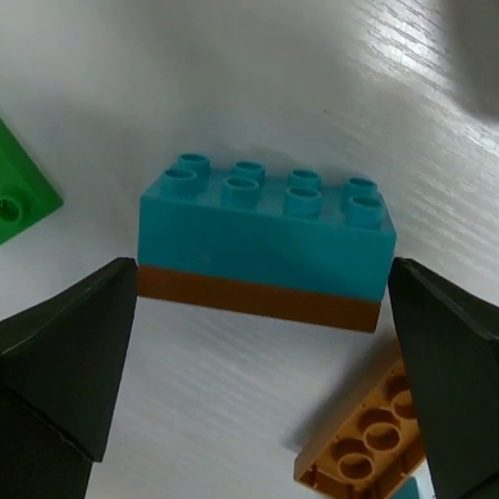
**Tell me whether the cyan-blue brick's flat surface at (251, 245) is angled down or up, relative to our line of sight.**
Down.

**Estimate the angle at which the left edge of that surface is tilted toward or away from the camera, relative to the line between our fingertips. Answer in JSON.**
{"direction": "away", "degrees": 5}

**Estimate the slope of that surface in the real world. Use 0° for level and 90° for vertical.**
3°.

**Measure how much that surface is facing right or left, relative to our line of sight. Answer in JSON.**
{"direction": "left", "degrees": 7}

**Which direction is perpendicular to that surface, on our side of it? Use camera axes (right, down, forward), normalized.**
[-0.11, 0.38, -0.92]

